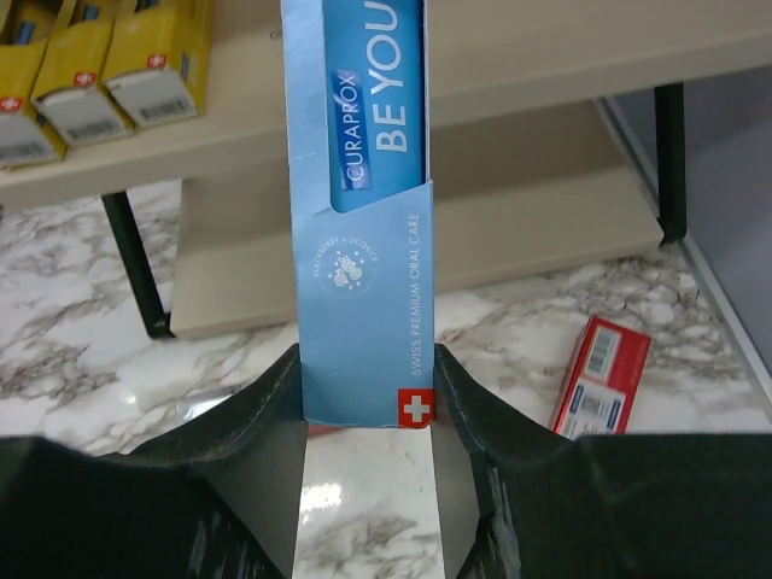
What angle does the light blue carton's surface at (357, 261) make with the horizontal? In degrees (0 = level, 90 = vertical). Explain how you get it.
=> Normal (right, down, forward): x=0.04, y=0.12, z=-0.99
Up: x=-0.11, y=-0.46, z=-0.88
Result: 35 degrees
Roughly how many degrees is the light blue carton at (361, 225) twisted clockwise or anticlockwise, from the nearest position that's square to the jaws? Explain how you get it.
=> Ends: upper (349, 0); lower (372, 427)
Axis, lower to upper (right, down, forward): x=-0.05, y=-0.99, z=-0.09
Fingers: x=0.00, y=-0.76, z=0.65
Result: 3 degrees anticlockwise
